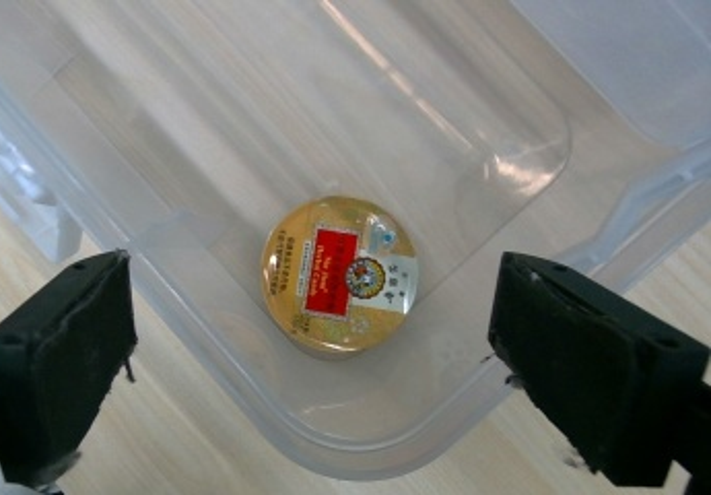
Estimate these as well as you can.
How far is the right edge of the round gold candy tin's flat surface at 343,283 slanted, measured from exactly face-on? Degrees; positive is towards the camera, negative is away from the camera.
-6
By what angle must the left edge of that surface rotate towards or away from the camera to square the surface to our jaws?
turn it 3° towards the camera
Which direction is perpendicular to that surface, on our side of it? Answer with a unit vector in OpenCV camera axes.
[0.14, -0.01, -0.99]
